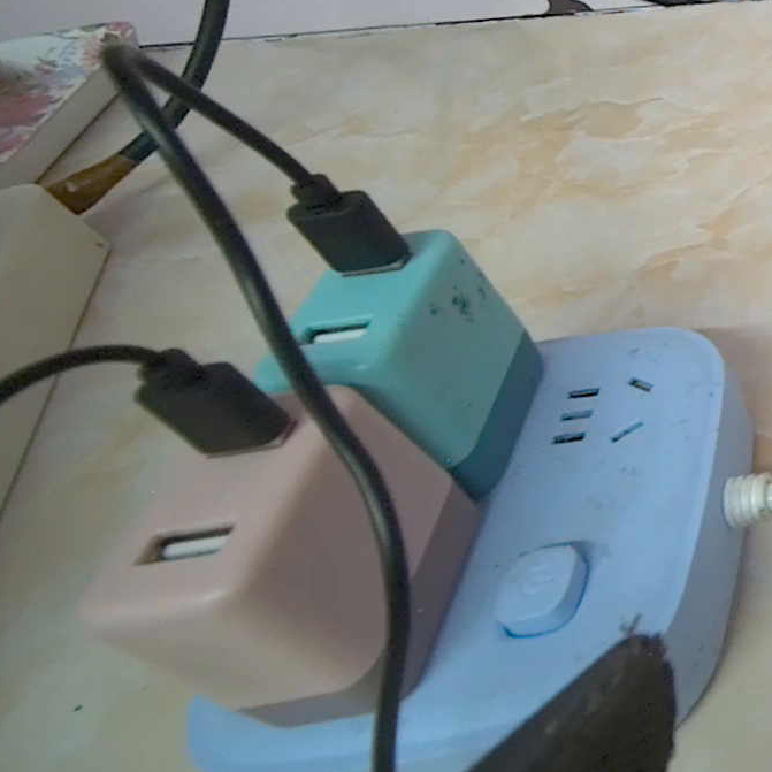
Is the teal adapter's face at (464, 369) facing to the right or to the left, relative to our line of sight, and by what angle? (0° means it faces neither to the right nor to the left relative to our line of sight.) Right by 56°.
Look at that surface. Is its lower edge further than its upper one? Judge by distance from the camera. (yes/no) No.
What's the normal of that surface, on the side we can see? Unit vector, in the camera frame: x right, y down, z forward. x=0.79, y=-0.08, z=-0.61
